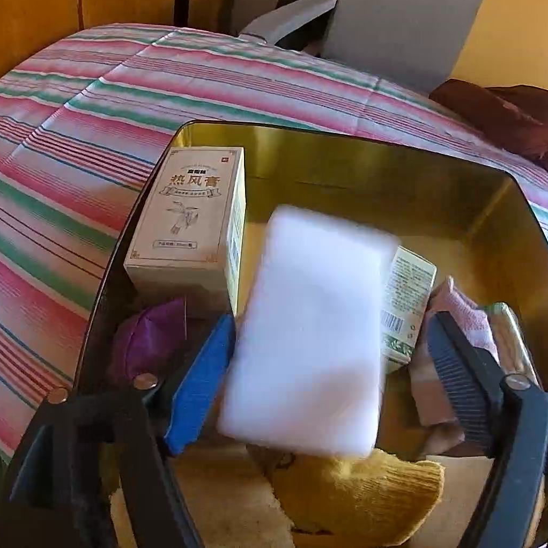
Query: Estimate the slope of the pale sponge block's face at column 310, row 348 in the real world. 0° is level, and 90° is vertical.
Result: 4 degrees
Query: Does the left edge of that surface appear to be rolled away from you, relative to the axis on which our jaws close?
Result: no
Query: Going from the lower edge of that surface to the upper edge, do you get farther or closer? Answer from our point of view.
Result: farther
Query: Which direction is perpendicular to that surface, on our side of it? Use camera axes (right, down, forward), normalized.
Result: [0.07, -0.54, -0.84]
